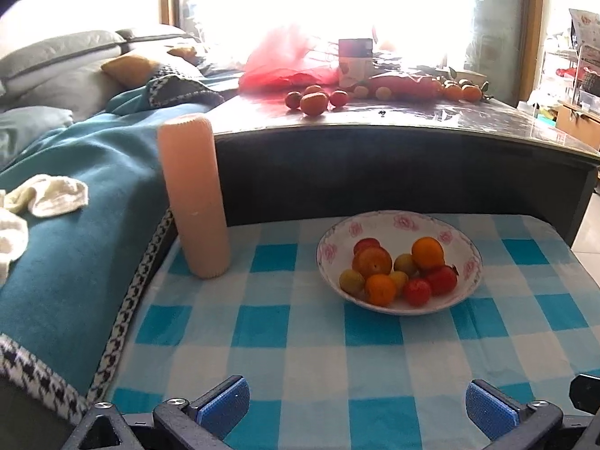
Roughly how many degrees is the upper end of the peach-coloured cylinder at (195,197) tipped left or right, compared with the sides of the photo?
left by 11 degrees
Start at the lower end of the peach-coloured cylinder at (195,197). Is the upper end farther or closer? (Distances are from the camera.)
closer
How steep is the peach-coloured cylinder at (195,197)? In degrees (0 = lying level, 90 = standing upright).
86 degrees
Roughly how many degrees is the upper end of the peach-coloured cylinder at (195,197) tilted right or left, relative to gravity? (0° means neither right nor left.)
right by 4 degrees
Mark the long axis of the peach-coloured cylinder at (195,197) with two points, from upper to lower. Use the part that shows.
(183,115) and (213,278)
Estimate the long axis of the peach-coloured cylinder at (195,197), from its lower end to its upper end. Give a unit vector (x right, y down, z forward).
(-0.04, -0.87, -0.50)
